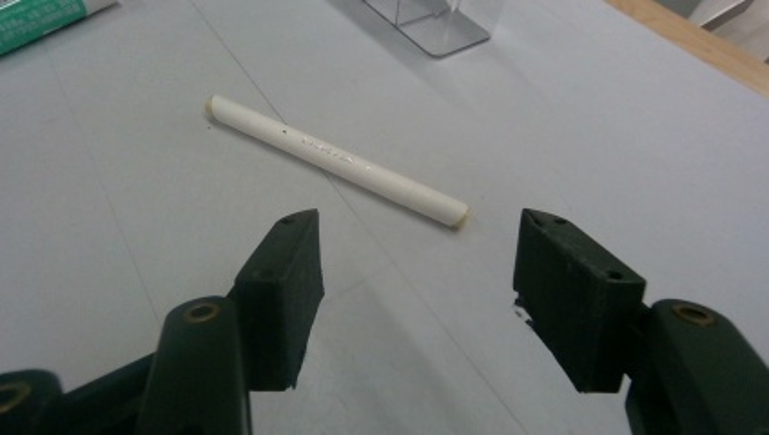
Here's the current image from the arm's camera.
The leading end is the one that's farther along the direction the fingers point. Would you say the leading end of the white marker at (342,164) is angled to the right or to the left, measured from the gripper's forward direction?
Left.

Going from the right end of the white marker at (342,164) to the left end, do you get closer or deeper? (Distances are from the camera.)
Deeper.

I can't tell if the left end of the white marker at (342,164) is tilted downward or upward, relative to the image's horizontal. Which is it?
Up.

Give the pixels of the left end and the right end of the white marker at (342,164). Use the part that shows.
(205,104) and (466,218)

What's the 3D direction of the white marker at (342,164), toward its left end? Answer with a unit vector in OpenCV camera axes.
[-0.90, -0.41, 0.15]

